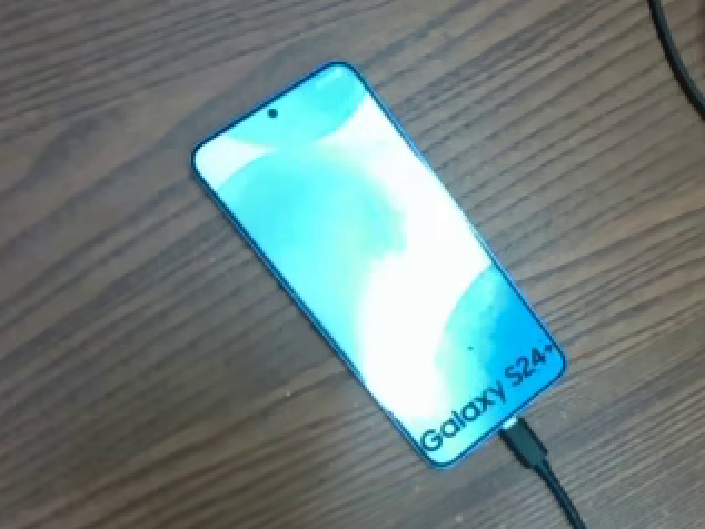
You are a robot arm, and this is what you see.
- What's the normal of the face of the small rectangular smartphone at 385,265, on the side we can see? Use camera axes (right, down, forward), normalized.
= (-0.01, -0.10, -0.99)
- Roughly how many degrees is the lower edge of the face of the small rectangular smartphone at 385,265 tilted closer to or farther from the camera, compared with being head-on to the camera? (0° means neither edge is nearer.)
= Closer by 6 degrees
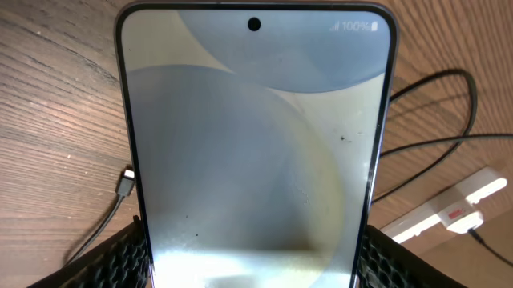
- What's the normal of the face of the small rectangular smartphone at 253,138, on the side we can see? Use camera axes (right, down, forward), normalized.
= (-0.02, 0.32, -0.95)
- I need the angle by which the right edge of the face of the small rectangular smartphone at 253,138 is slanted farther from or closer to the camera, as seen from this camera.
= Closer by 2 degrees
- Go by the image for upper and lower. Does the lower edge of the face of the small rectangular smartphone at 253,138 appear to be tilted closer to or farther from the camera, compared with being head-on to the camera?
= Farther
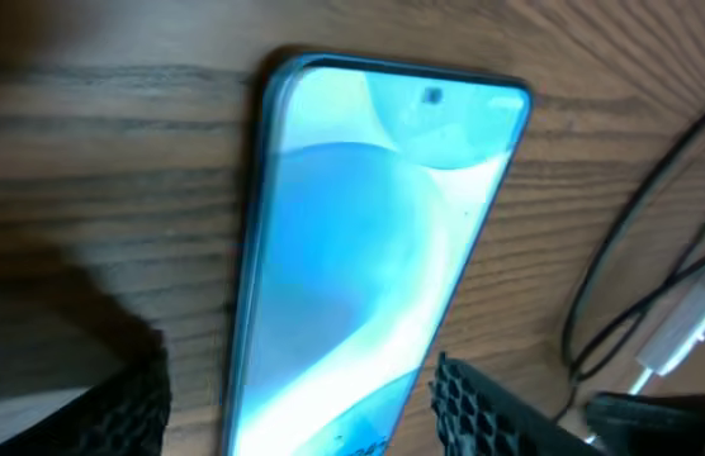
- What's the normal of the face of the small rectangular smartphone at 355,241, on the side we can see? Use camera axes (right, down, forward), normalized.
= (0.56, 0.49, -0.67)
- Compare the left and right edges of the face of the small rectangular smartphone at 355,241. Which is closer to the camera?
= Left
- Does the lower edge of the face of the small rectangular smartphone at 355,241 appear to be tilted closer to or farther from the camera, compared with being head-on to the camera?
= Farther
